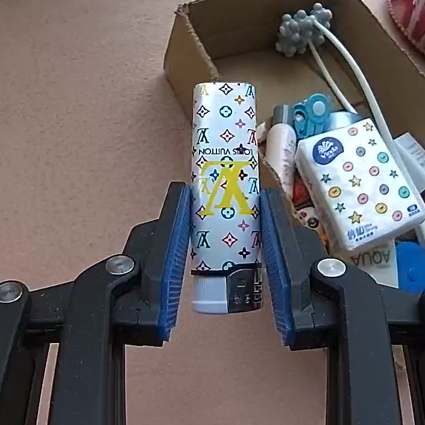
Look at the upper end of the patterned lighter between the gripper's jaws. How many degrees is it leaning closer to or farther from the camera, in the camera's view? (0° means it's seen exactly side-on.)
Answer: farther by 7 degrees
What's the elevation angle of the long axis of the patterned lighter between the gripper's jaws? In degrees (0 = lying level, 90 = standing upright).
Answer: 13 degrees
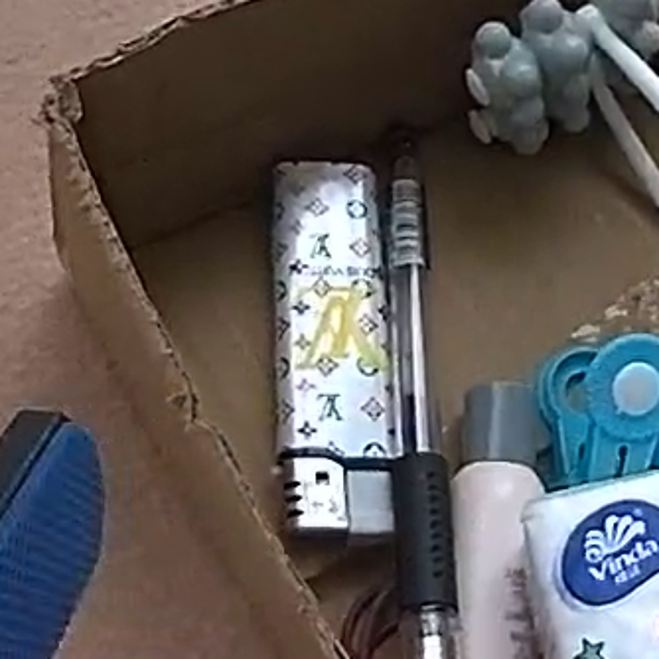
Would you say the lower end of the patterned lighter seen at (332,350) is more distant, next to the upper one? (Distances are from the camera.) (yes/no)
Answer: no
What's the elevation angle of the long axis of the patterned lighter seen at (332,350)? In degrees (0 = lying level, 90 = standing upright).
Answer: 1 degree
